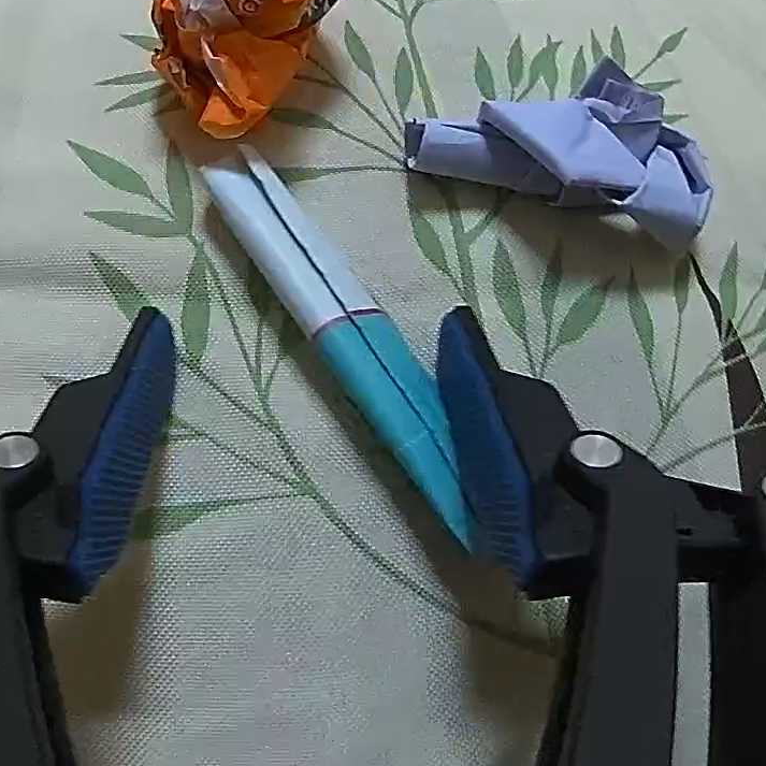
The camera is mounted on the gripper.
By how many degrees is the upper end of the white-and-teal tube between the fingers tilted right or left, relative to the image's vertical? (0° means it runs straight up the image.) Left by 34°
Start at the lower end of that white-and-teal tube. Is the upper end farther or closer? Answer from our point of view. Farther
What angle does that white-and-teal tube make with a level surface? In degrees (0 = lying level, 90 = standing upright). 1°
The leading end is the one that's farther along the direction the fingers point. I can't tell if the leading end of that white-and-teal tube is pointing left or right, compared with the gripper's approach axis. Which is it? Left
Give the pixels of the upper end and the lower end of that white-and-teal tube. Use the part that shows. column 228, row 151 and column 486, row 534
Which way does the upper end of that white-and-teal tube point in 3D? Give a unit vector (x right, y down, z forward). x=-0.55, y=-0.81, z=0.20
